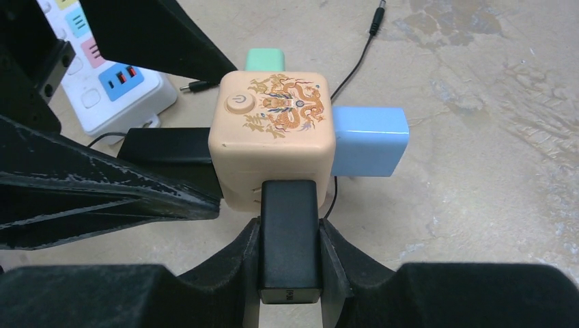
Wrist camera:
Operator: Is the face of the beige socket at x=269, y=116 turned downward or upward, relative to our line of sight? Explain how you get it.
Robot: Normal (right, down, forward): (0.01, -0.57, -0.82)
Result: Up
